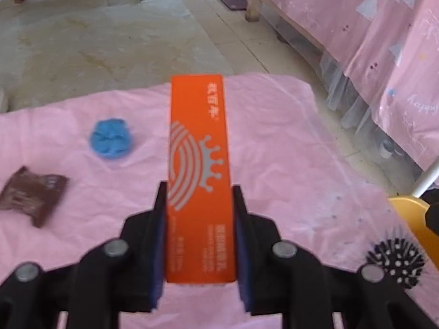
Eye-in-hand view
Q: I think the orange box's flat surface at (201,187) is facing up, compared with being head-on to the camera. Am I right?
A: yes
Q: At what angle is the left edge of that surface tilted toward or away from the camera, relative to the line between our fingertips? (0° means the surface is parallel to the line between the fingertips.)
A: away from the camera by 3°
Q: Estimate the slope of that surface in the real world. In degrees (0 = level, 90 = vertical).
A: 11°
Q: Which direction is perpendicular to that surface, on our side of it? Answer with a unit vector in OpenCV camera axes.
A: (0.02, -0.40, -0.92)
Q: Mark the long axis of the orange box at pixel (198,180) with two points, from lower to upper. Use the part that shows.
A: (199,284) and (197,75)
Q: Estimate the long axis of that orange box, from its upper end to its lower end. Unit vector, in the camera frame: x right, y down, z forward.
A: (0.05, 0.91, -0.40)
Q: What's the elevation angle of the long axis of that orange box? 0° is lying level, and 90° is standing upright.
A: 10°
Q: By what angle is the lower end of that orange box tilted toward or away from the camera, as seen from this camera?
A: toward the camera by 24°
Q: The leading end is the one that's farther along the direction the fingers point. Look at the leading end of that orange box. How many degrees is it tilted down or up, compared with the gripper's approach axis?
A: up by 43°
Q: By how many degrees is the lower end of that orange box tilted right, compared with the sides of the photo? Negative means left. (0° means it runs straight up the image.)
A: 1
